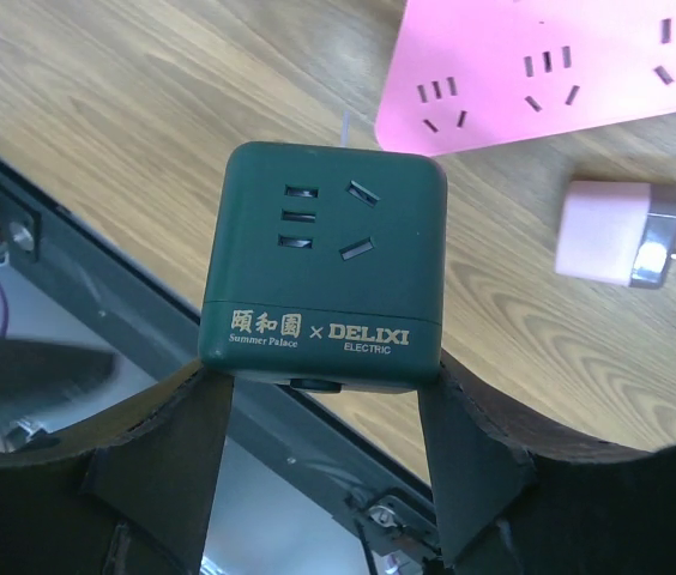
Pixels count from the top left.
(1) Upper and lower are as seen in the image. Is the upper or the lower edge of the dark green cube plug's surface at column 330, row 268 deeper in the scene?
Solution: upper
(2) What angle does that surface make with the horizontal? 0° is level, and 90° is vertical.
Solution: 54°
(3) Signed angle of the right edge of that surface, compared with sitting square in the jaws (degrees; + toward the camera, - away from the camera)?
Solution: -2
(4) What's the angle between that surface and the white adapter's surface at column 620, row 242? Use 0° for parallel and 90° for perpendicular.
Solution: 55°
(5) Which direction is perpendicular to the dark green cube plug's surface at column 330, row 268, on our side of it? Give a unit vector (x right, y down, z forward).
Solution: (0.01, -0.23, -0.97)
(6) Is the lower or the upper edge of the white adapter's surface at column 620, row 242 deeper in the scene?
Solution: lower
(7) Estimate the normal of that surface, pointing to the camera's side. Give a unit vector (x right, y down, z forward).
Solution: (-0.48, 0.51, -0.72)
